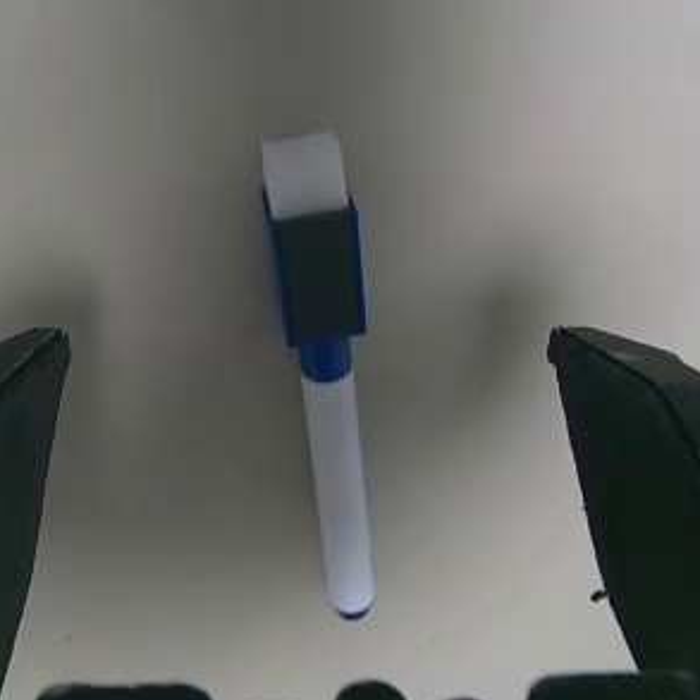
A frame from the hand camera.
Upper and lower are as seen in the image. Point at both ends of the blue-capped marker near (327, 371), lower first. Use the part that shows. (352, 618) and (302, 135)
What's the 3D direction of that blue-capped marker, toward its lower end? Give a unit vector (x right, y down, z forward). [0.05, 0.71, 0.70]
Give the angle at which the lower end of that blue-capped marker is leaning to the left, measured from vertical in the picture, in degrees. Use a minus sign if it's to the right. -6
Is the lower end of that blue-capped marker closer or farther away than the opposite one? Farther away
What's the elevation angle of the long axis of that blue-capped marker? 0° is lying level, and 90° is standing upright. 3°
